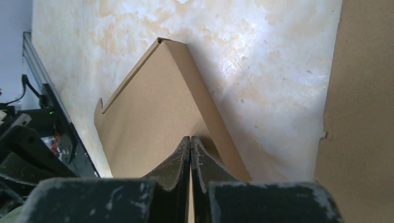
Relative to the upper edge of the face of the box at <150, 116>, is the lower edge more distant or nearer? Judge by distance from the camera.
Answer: More distant
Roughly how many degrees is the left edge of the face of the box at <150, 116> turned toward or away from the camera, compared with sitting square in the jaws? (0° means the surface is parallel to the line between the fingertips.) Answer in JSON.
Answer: {"direction": "away", "degrees": 38}
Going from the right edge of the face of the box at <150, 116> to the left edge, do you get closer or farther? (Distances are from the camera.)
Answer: Farther
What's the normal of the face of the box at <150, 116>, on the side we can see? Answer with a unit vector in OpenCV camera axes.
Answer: [-0.61, 0.13, -0.78]
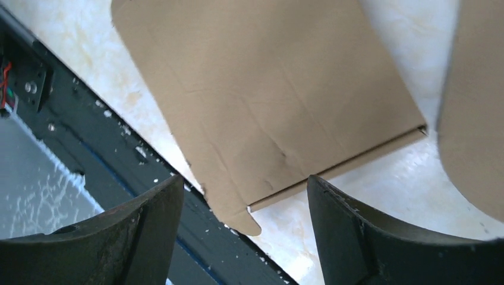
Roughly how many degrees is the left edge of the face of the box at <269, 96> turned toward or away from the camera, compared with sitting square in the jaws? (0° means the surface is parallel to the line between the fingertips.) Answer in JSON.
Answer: {"direction": "away", "degrees": 24}
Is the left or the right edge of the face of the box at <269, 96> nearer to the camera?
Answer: Right
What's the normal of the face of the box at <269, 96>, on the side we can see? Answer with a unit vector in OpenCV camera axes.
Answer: [-0.39, 0.18, -0.90]
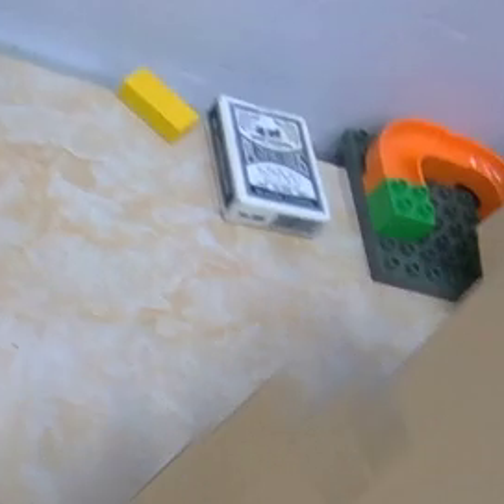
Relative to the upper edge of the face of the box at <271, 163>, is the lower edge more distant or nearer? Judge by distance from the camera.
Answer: Nearer
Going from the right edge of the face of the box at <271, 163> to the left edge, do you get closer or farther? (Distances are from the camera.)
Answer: Closer
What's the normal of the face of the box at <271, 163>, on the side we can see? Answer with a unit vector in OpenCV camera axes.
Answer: [0.50, -0.59, -0.64]
